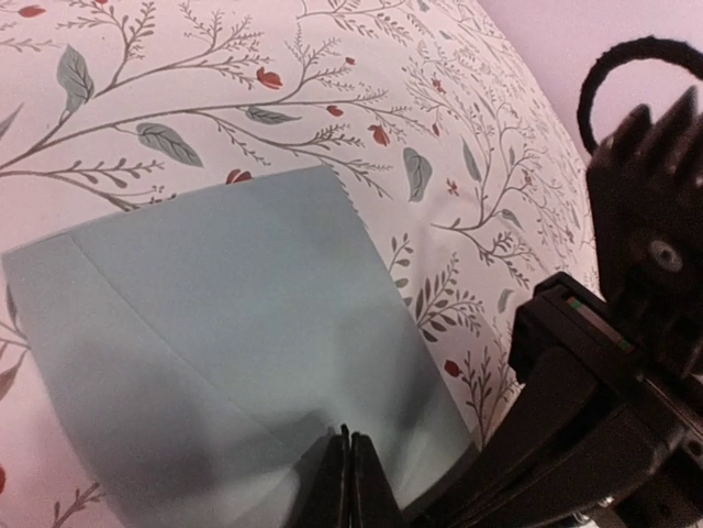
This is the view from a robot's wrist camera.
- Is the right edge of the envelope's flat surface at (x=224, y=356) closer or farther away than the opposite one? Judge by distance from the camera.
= farther away
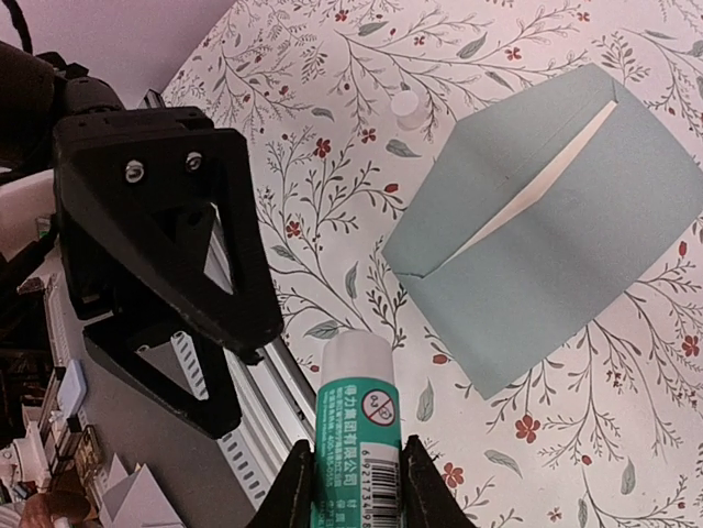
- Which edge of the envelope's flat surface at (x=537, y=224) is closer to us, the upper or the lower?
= lower
